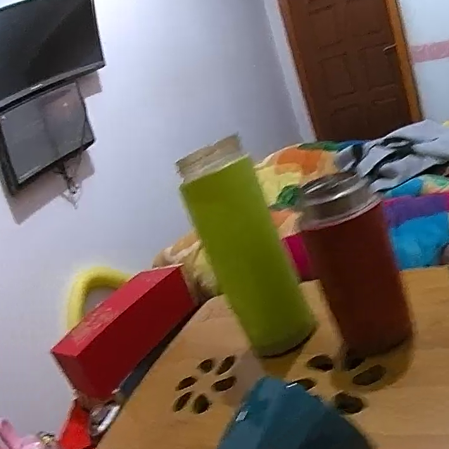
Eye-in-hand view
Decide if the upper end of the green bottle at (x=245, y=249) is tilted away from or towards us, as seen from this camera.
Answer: Towards.
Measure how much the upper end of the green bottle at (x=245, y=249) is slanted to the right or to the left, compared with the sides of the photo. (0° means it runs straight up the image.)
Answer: 20 degrees left.
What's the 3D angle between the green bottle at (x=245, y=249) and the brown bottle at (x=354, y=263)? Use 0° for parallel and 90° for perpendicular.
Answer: 3 degrees.
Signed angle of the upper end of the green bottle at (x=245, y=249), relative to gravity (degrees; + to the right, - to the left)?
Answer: 2
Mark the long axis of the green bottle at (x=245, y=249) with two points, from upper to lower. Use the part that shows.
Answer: (x=211, y=144) and (x=287, y=351)
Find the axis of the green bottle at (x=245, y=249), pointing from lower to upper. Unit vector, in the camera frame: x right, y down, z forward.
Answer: [-0.36, -0.91, -0.18]
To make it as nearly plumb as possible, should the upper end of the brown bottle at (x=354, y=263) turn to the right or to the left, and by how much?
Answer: Turn it 1 degree right.
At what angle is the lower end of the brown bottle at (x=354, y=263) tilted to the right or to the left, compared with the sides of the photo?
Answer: 18 degrees right.
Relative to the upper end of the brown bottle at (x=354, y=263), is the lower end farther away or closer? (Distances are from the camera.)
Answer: Farther away.
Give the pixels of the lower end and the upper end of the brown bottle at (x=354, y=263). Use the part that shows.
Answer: (x=384, y=351) and (x=327, y=175)
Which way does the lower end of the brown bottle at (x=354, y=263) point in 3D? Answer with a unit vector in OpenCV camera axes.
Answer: [0.41, 0.89, 0.19]
